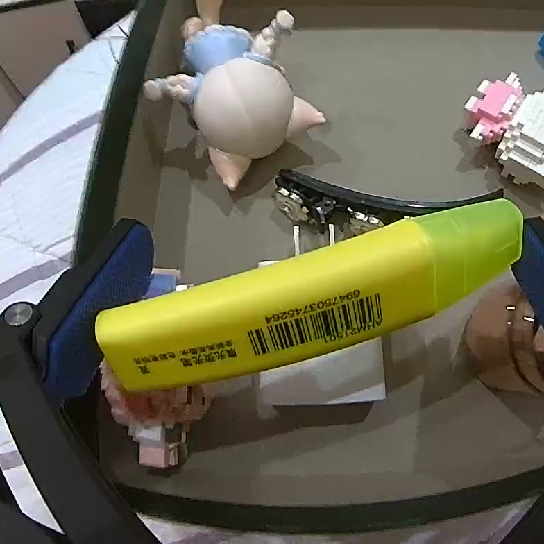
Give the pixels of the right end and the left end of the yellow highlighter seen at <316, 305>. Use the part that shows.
<525, 221> and <98, 353>

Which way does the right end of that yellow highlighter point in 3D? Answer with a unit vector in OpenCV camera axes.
x=0.96, y=-0.28, z=0.01

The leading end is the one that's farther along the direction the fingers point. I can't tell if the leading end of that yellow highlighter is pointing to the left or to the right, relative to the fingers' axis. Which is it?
right

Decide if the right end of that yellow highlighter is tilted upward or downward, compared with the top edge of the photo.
up

